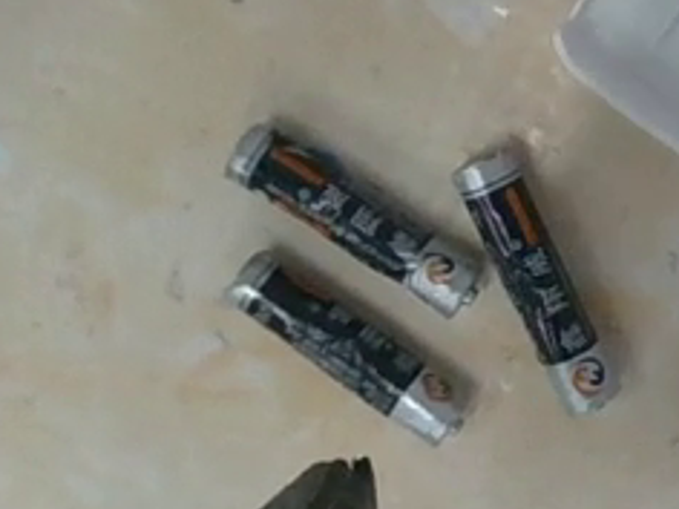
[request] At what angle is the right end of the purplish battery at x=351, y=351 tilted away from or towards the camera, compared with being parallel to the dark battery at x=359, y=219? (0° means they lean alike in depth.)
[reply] 1 degree away from the camera
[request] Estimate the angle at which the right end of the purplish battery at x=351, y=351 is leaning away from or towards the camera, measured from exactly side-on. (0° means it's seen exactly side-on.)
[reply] 3 degrees towards the camera
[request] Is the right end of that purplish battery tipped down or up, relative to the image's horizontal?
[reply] Down
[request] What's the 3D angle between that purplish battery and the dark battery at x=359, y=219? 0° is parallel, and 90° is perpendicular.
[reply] 2 degrees
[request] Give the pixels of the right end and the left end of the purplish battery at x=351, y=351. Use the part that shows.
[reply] x=459, y=429 and x=240, y=270
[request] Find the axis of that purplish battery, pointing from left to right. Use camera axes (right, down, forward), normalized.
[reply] x=0.80, y=0.59, z=-0.11
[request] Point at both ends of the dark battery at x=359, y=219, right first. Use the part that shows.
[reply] x=475, y=297 and x=240, y=139
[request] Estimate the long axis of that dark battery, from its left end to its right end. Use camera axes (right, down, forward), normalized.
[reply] x=0.82, y=0.56, z=-0.13
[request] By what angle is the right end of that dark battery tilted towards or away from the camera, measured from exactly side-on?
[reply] 8 degrees towards the camera
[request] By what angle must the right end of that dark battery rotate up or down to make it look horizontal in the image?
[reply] Turn it 34 degrees up
